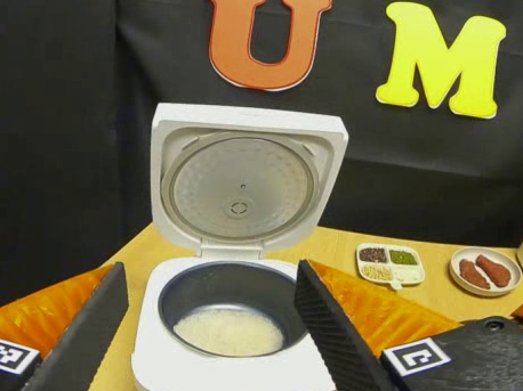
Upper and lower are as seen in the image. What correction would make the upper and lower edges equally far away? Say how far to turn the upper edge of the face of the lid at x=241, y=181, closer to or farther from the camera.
Turn it 37° farther from the camera.
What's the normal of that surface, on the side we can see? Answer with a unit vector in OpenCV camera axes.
x=0.11, y=0.64, z=-0.76
